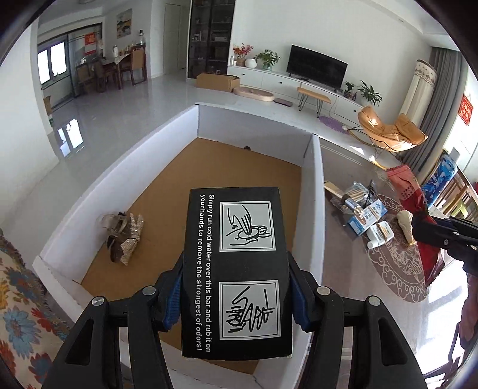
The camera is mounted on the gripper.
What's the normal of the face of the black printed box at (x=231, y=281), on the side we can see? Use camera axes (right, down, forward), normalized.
(0.00, -0.56, -0.83)
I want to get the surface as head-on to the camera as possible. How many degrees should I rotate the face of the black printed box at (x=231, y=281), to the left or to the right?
Turn it to the right by 2 degrees.
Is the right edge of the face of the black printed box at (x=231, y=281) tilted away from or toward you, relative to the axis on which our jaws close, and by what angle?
Toward me by 2 degrees.
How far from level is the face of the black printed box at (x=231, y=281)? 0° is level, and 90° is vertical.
13 degrees.
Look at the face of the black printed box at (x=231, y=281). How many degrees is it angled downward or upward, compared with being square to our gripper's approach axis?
Upward by 45 degrees.
